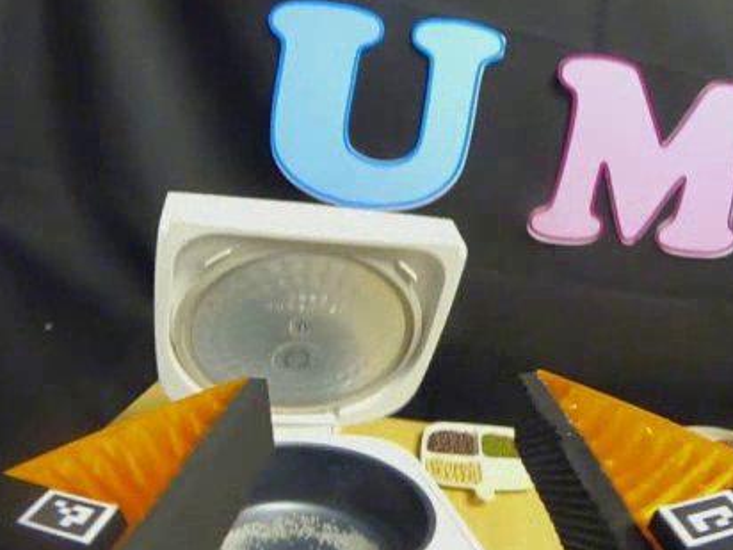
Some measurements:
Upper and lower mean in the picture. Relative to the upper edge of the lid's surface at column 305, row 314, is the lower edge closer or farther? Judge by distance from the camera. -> Farther.
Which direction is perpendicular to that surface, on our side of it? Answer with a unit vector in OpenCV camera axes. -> (0.18, 0.58, -0.79)
